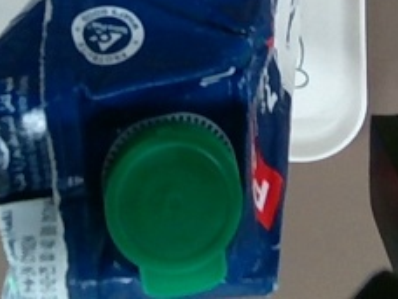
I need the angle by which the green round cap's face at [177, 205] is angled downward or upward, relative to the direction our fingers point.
7° up
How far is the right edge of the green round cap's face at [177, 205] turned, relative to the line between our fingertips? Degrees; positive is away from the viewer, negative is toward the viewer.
0
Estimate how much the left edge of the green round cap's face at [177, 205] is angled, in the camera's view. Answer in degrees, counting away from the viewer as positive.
3
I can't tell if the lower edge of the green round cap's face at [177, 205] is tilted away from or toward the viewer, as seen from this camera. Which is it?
Away
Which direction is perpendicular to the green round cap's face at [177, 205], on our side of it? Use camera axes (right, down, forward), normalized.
x=-0.02, y=0.36, z=-0.93
